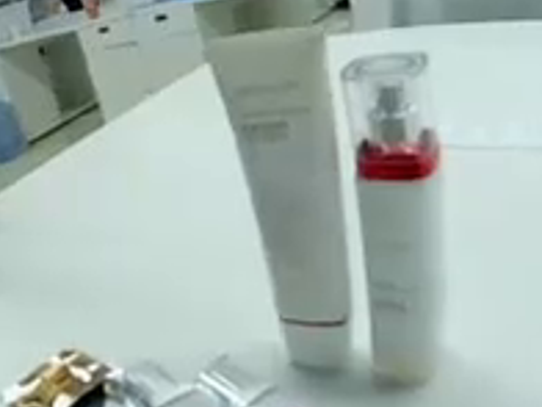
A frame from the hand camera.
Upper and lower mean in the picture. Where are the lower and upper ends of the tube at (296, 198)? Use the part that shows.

(319, 370) and (261, 28)

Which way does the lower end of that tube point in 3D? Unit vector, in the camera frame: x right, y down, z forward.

x=0.17, y=0.91, z=0.38

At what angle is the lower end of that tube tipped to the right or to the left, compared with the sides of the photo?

to the right by 10 degrees

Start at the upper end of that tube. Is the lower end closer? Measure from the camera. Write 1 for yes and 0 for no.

0

